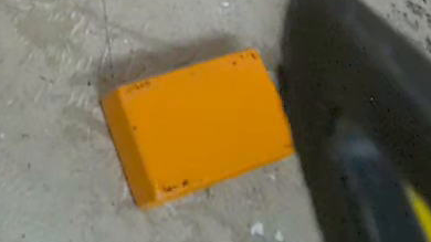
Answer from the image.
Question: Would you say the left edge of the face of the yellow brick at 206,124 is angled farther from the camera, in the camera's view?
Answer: no

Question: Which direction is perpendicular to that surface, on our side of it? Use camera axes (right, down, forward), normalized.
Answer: (0.52, -0.27, -0.81)

